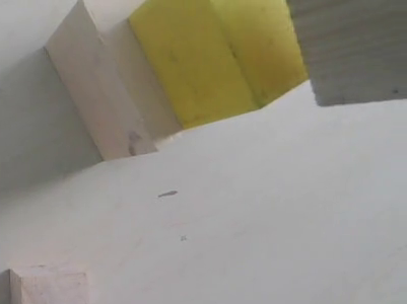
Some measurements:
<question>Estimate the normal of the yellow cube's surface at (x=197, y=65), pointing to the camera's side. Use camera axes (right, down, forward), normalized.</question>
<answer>(-0.74, 0.47, -0.48)</answer>
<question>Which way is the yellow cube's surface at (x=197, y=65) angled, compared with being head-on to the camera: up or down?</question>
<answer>down</answer>
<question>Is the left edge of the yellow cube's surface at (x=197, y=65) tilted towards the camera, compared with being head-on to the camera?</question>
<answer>no</answer>
